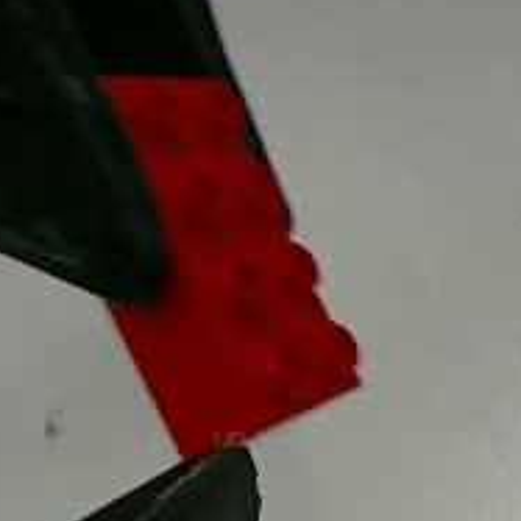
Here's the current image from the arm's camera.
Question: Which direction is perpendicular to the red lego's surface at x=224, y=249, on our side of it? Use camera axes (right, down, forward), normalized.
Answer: x=0.60, y=-0.47, z=-0.65

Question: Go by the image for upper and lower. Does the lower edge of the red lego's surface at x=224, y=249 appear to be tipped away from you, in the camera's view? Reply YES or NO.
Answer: NO

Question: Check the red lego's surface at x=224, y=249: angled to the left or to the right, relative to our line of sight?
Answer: To the right.

